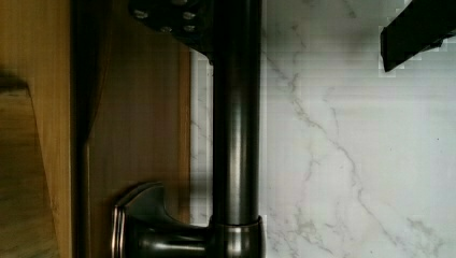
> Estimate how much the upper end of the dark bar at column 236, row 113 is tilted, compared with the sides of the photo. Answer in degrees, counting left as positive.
-1
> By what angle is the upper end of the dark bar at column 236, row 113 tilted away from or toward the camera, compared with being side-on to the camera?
Toward the camera by 3°.
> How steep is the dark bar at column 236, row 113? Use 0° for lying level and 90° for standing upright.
2°.
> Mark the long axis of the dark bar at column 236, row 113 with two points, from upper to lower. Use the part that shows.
column 238, row 0 and column 235, row 224
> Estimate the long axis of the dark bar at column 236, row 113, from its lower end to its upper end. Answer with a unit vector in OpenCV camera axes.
(0.01, -1.00, -0.09)
